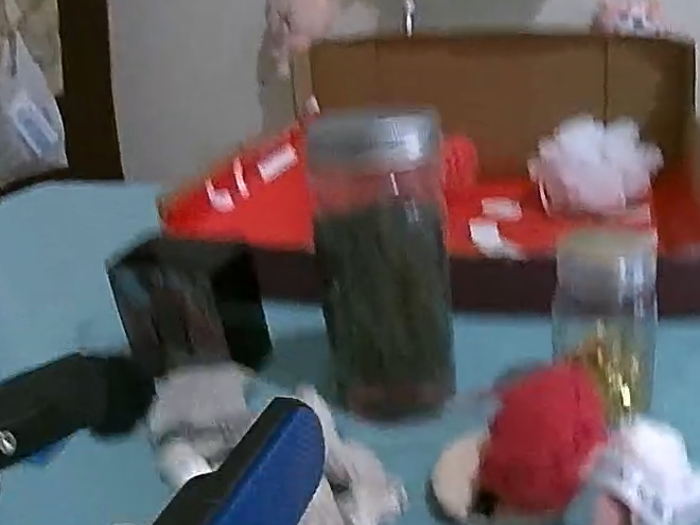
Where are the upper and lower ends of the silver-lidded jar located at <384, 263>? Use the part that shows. <378, 107> and <397, 418>
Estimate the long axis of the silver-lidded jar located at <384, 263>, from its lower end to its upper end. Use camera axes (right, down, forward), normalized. (-0.07, -0.93, -0.35)
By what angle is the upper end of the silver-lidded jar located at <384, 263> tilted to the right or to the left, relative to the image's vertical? 4° left
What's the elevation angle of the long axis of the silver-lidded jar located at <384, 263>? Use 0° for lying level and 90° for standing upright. 87°
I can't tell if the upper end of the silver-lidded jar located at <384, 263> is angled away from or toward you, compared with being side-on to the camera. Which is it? Toward
